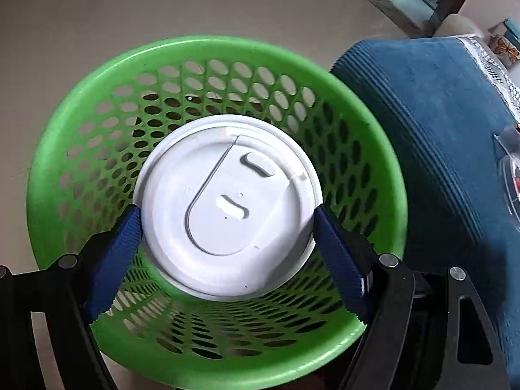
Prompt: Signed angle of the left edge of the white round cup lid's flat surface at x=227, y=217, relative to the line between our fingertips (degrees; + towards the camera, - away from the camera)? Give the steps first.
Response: Normal (right, down, forward): (0.18, 0.06, -0.98)
Line between the fingertips: (0.99, -0.01, 0.14)
Result: 3

